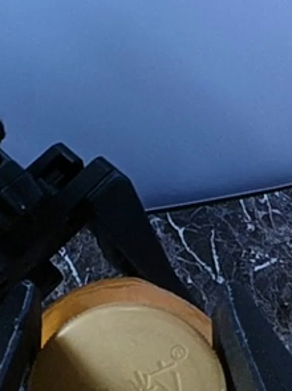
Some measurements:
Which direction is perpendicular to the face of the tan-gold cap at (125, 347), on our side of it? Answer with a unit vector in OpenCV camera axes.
(0.06, -0.39, -0.92)
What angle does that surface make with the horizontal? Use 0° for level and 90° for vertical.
24 degrees
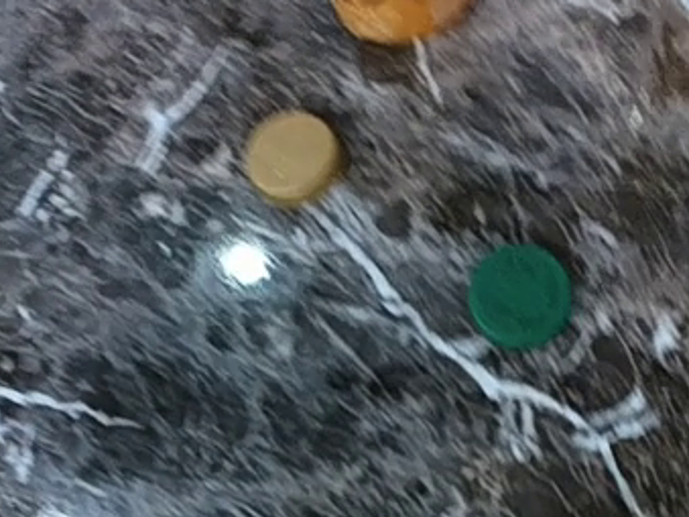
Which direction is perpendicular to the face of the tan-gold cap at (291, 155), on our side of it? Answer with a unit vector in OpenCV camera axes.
(-0.28, -0.23, -0.93)
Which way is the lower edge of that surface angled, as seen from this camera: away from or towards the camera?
towards
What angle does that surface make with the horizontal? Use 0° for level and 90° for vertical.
3 degrees
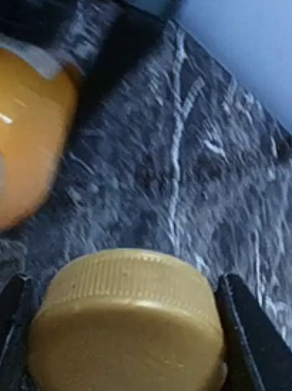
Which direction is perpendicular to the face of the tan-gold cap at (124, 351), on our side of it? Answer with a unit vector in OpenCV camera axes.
(0.00, 0.44, -0.90)
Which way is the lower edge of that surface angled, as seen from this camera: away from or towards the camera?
away
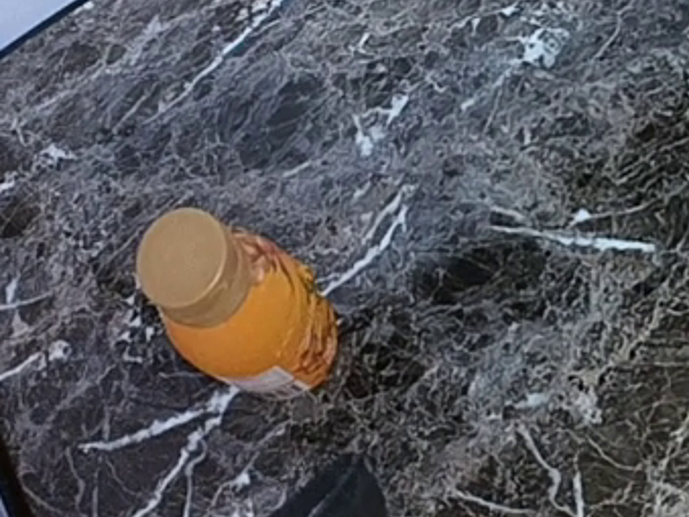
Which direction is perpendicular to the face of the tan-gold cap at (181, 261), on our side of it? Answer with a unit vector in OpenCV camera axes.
(-0.23, -0.32, -0.92)
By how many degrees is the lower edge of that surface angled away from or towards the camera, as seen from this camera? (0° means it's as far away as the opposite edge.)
21 degrees towards
